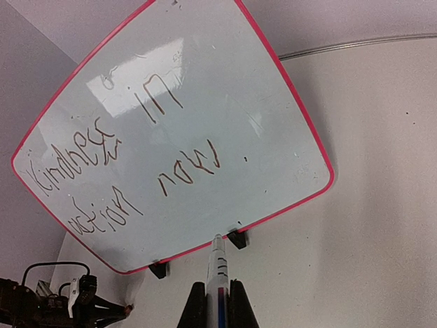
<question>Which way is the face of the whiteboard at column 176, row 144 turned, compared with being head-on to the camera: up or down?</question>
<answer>down</answer>
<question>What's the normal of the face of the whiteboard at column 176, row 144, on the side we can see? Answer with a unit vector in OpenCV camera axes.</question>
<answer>[-0.04, 0.50, -0.86]</answer>
